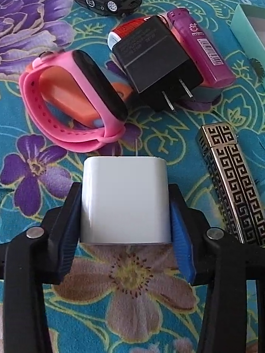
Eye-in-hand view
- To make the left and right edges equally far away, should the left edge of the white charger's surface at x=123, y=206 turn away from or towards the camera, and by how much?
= 0 degrees.
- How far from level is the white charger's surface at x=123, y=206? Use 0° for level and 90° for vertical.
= 2 degrees.
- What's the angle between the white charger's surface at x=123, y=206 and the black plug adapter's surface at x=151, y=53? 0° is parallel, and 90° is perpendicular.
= 34 degrees.
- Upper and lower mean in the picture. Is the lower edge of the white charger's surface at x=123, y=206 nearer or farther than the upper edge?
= Nearer.
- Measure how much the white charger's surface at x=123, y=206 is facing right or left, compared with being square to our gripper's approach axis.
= Left by 2 degrees.
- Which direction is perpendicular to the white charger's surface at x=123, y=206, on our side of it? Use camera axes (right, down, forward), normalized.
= (0.03, -0.29, -0.96)
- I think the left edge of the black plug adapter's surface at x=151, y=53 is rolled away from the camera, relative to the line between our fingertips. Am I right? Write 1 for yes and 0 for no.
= 1
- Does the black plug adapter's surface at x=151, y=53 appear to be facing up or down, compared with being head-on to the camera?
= Up.
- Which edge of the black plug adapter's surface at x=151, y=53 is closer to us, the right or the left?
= Right.
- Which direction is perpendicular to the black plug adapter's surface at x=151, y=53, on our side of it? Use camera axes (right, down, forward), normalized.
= (-0.51, -0.10, -0.85)
